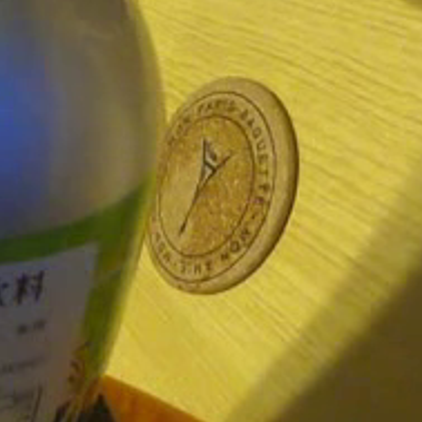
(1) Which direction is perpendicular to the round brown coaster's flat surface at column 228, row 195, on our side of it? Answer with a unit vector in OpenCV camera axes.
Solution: [-0.73, -0.21, -0.65]
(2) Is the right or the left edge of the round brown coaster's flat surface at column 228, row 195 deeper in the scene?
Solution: the left edge
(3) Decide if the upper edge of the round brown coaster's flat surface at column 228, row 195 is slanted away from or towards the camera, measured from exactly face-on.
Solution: away from the camera
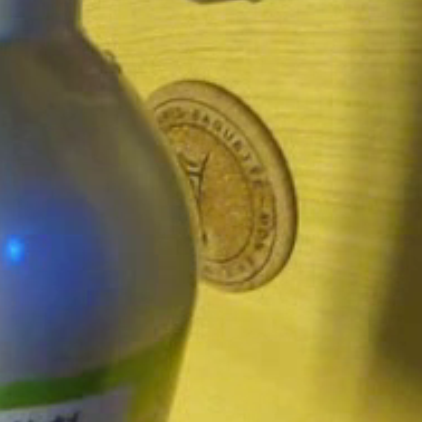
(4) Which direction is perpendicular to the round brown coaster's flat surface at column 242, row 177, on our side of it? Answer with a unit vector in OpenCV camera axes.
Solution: [-0.73, 0.20, -0.65]
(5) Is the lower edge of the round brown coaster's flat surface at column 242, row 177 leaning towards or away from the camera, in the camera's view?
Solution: away from the camera
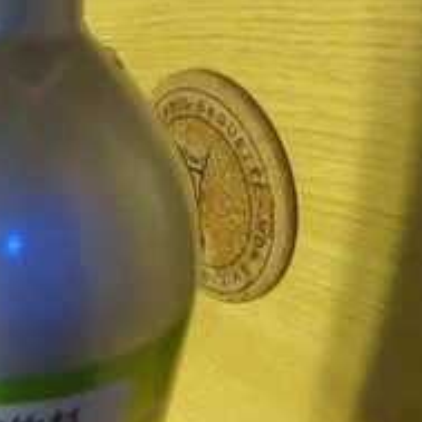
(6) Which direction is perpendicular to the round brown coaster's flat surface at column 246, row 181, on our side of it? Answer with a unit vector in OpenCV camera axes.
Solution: [-0.83, 0.08, -0.56]
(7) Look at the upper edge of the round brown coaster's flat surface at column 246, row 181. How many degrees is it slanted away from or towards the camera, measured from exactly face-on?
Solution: 5 degrees towards the camera
